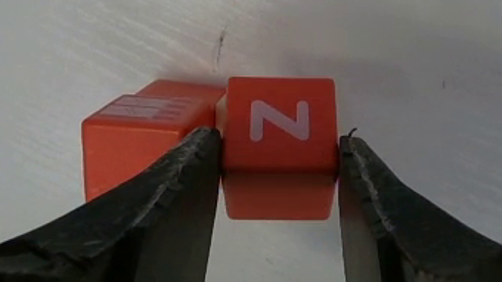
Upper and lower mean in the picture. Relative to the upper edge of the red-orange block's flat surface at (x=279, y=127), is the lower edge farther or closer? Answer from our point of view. closer
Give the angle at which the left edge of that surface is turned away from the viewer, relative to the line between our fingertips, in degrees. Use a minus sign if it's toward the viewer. -3
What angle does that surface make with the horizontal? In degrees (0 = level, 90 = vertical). 52 deg
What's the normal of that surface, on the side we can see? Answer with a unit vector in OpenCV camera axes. x=-0.02, y=-0.54, z=-0.84
